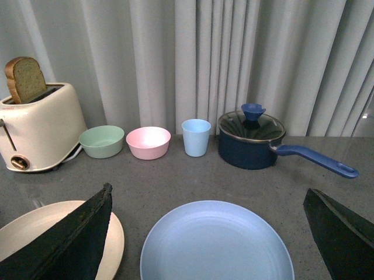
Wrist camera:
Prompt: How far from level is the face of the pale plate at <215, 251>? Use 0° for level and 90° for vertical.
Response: 1°

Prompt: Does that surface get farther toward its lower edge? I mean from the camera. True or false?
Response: False

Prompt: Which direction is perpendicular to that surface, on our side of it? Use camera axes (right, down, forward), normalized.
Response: [0.02, -0.86, -0.52]

